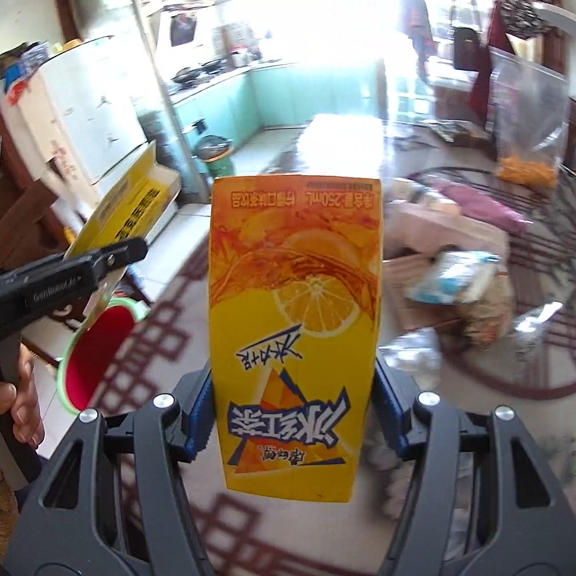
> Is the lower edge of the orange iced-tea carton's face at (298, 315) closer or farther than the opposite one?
farther
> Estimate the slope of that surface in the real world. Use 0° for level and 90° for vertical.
42°
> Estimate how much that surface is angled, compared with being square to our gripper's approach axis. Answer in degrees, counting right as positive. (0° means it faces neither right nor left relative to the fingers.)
-7
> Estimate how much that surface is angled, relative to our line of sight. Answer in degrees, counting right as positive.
-7
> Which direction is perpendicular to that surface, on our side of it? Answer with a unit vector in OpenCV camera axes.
(-0.15, 0.09, -0.98)
